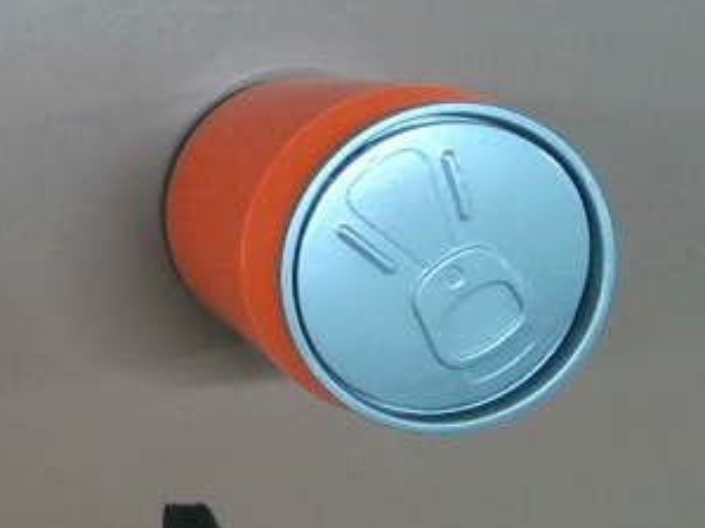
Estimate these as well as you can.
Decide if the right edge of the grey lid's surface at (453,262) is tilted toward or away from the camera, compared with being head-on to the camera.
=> Away
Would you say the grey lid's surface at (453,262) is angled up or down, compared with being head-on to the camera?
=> Down
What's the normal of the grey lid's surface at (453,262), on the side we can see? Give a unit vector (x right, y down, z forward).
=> [0.39, 0.23, -0.89]
